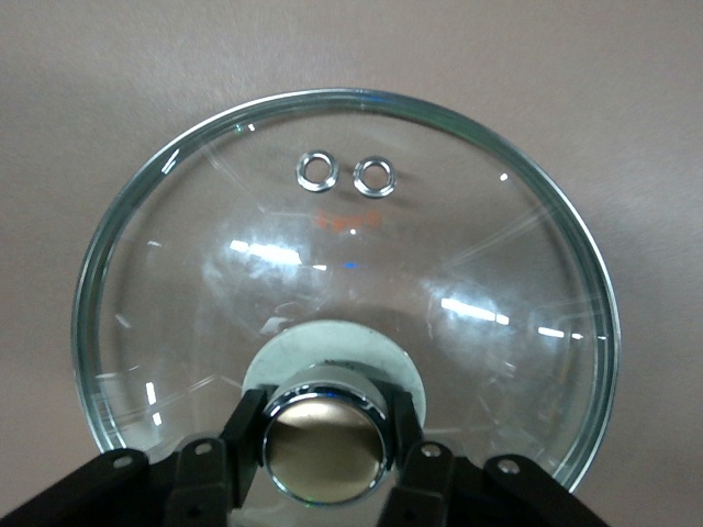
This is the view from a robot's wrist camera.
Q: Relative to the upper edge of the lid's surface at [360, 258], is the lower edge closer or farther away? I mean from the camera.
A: farther away
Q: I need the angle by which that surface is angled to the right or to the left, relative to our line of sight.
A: 3° to the left
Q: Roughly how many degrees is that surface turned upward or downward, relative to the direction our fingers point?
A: 6° downward
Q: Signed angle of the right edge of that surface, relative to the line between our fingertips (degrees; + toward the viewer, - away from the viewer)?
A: 4
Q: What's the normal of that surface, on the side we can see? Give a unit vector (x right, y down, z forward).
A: x=-0.08, y=0.18, z=-0.98
